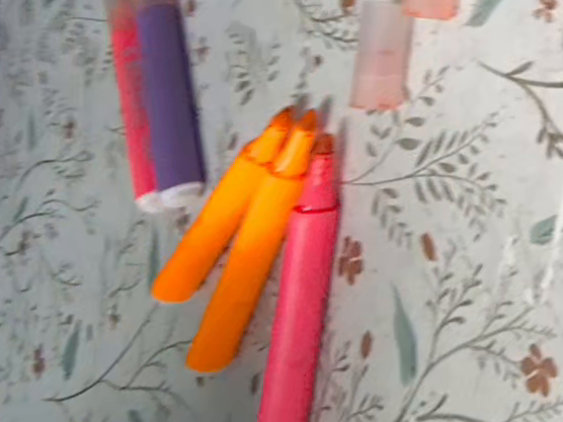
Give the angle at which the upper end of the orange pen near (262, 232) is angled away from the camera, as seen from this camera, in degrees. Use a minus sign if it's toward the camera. -41
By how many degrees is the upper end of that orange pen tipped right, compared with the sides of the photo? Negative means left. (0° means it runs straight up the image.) 23
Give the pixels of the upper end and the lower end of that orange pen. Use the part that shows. (314, 111) and (202, 373)
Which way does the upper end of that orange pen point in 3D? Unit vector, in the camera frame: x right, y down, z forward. (0.23, -0.75, -0.62)
